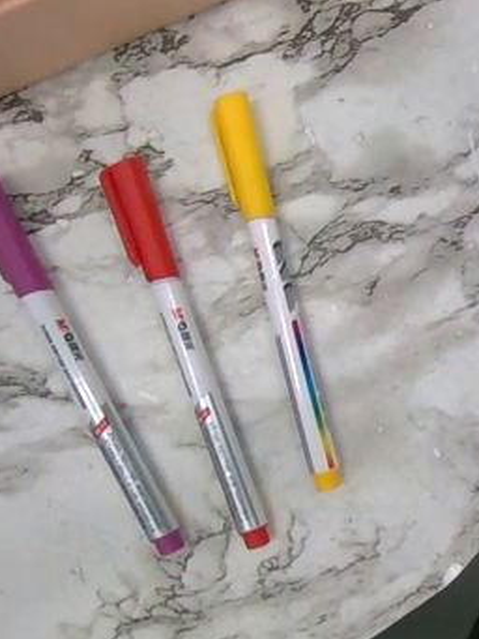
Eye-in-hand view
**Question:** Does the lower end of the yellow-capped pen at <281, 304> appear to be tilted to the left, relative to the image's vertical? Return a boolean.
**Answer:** False

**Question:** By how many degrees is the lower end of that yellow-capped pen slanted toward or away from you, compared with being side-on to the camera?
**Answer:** 5° toward.

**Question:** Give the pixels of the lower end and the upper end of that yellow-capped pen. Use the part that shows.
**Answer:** <329, 490> and <227, 94>

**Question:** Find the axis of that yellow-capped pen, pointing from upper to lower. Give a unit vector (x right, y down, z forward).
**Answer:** x=0.21, y=0.97, z=-0.08

